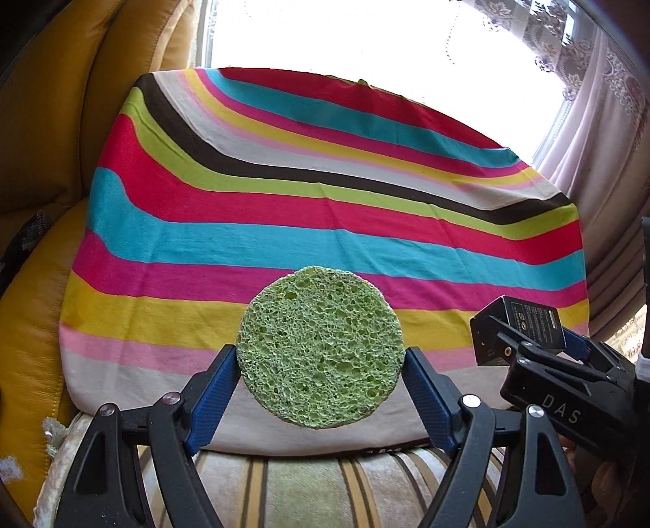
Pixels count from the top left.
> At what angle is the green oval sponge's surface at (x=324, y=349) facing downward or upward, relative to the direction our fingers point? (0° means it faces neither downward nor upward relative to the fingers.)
43 degrees upward
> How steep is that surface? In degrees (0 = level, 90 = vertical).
13 degrees
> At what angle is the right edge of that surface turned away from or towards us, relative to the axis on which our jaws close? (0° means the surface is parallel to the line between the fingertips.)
2 degrees away from us
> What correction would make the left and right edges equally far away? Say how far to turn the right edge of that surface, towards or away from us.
turn it 3 degrees towards us
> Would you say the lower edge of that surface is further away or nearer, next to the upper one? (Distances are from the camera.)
nearer
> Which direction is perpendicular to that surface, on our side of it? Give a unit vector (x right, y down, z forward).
(0.06, -0.52, -0.85)
